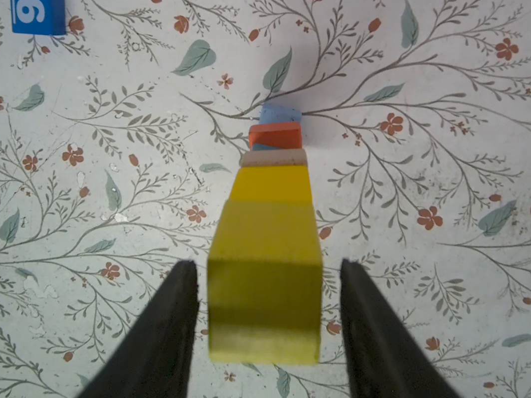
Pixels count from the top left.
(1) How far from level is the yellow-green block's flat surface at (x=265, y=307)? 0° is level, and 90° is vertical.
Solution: 7 deg.
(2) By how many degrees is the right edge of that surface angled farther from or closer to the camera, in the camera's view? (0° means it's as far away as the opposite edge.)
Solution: 7 deg closer.
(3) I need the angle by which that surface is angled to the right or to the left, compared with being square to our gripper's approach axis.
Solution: 6 deg left.
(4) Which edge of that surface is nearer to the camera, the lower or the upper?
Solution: Upper.
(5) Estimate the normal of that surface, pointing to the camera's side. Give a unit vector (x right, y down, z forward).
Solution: (-0.10, 0.34, -0.94)
